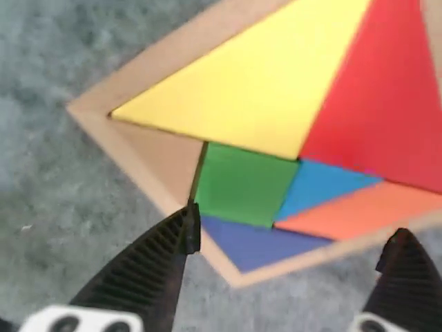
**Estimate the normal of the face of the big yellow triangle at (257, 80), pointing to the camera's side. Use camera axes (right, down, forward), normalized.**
[-0.04, 0.55, -0.83]

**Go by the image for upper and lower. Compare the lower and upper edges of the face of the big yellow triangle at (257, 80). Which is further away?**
lower

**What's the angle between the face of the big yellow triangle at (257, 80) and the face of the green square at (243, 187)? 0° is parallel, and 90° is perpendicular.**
2 degrees

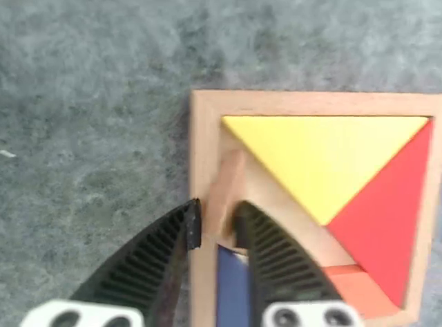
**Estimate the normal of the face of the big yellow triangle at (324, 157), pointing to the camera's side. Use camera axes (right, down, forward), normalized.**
[0.24, 0.21, -0.95]

